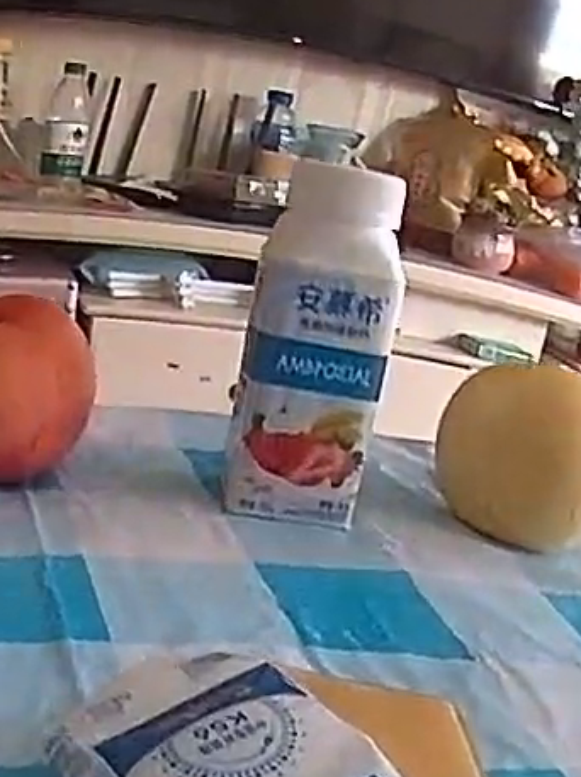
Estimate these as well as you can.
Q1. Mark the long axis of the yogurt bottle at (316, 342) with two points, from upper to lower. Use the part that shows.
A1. (350, 165) and (282, 523)

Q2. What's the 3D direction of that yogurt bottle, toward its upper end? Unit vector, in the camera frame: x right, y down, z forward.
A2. [0.18, -0.97, -0.15]

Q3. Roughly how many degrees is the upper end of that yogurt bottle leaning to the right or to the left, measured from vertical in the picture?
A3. to the right by 11°

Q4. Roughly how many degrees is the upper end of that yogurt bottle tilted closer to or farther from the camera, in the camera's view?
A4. closer to the camera by 6°

